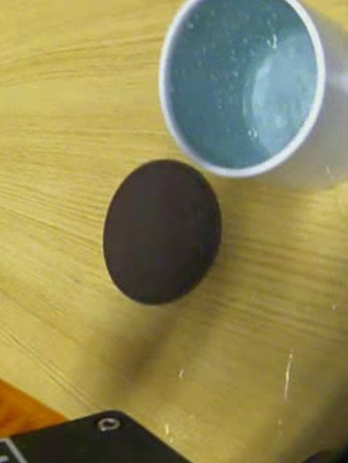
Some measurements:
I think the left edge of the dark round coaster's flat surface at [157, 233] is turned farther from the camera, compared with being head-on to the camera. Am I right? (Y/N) Y
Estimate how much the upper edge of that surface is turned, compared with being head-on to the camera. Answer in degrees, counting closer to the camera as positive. -2
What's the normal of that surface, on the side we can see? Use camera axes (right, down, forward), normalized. (-0.55, -0.03, -0.83)
